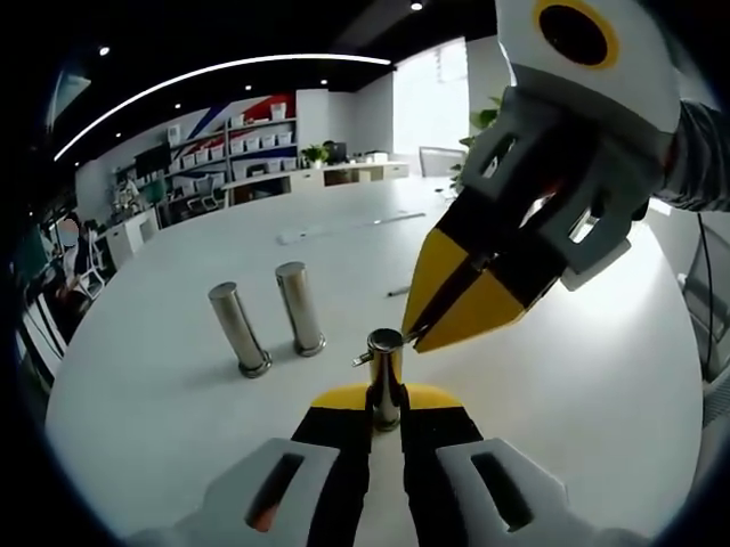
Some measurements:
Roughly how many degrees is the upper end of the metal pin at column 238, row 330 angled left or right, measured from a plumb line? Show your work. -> Ends: upper column 219, row 284; lower column 261, row 375
Axis, lower to upper (right, down, forward): (-0.08, -0.88, -0.46)
Up: (-0.05, -0.88, -0.47)
Result: 1° left.
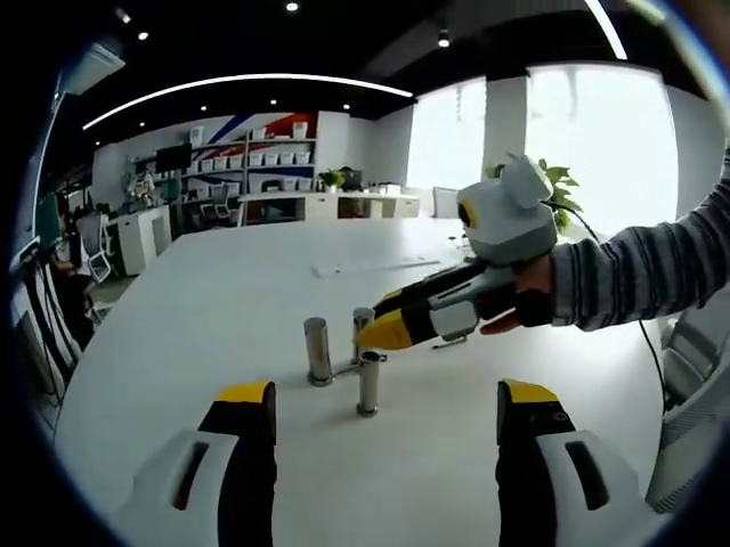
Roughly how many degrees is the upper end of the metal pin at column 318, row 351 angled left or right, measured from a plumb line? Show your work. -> Ends: upper column 315, row 317; lower column 321, row 386
Axis, lower to upper (right, down, forward): (0.05, -0.94, -0.34)
Up: (0.05, -0.93, -0.37)
Result: 0°.
